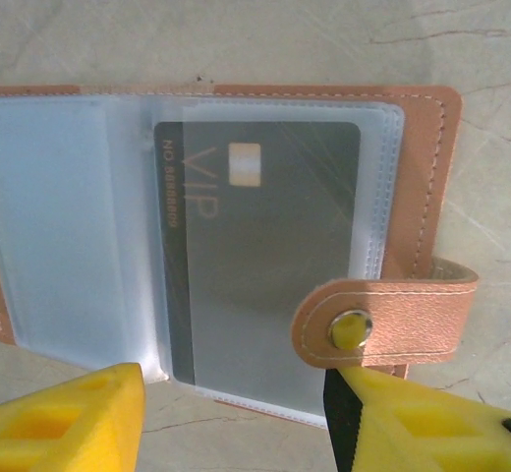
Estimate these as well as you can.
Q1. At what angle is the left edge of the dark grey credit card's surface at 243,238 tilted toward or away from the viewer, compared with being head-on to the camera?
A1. away by 17 degrees

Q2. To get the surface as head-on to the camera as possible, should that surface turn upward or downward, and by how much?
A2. turn it up by 20 degrees

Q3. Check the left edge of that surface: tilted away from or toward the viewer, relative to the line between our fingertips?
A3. away

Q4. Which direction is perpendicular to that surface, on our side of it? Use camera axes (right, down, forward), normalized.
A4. (-0.26, 0.32, -0.91)

